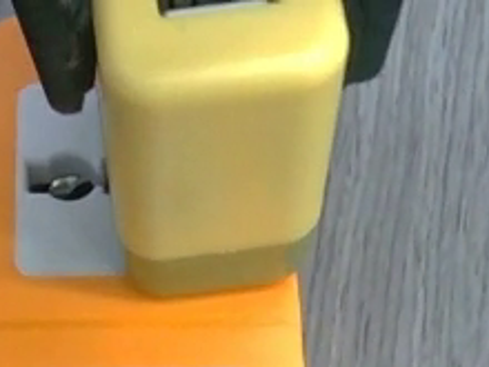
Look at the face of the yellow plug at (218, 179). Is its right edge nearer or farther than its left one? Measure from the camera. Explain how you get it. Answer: Normal (right, down, forward): [0.14, 0.78, -0.61]
Result: farther
